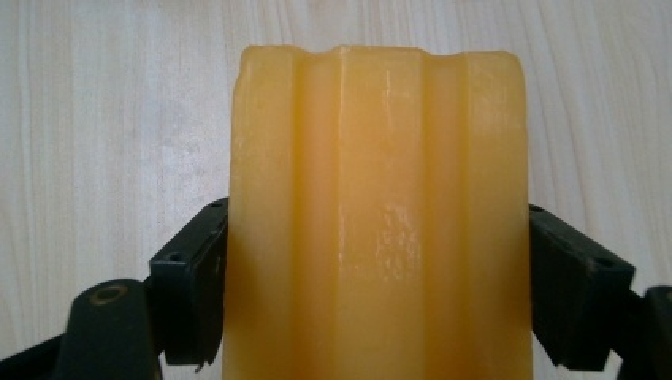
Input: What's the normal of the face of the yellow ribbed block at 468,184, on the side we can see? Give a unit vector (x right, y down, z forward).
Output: [-0.01, -0.08, -1.00]
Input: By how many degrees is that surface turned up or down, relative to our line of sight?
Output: 6° up
